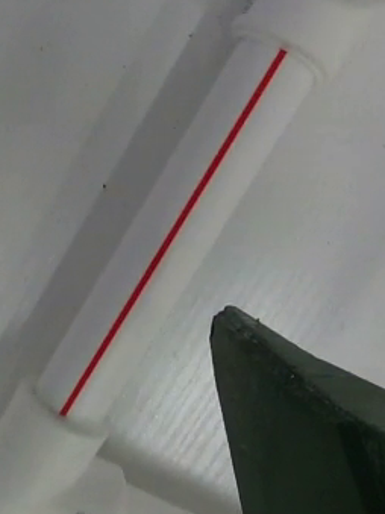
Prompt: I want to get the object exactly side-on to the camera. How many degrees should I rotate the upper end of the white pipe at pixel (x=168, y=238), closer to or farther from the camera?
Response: turn it farther from the camera by 2°

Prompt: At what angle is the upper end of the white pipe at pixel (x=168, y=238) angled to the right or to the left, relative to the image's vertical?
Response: to the right by 32°

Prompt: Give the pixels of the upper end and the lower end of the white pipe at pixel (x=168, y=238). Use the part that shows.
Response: (x=283, y=50) and (x=59, y=414)

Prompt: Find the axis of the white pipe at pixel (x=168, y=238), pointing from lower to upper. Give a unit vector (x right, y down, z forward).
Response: x=0.52, y=-0.85, z=-0.04

